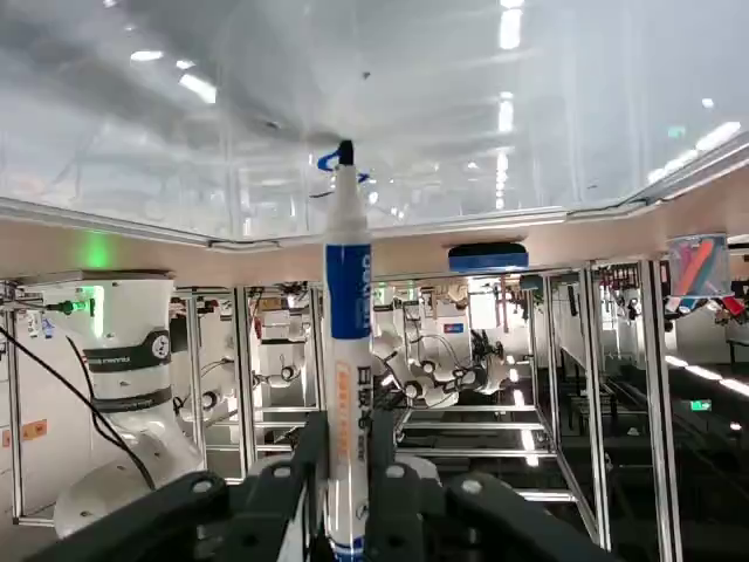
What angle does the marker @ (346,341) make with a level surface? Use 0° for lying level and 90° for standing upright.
82°

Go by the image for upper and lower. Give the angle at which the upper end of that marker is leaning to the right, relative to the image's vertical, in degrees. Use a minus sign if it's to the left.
0

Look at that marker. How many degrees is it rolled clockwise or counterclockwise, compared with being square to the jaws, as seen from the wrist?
0°

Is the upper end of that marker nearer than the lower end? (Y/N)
Y

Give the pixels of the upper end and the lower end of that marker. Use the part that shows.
(345,141) and (348,561)

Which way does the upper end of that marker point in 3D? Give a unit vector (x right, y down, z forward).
(0.00, -1.00, -0.09)

